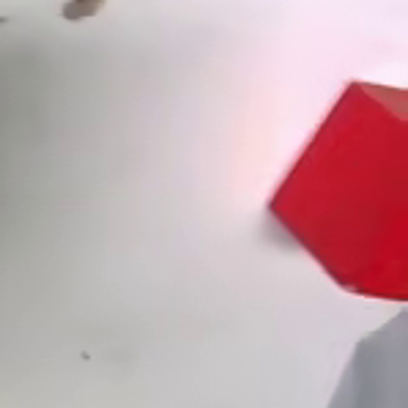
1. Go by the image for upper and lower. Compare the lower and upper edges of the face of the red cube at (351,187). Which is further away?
Upper.
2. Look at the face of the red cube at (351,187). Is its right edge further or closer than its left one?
Closer.
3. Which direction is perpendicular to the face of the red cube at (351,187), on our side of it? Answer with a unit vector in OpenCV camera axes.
(-0.82, -0.18, -0.54)
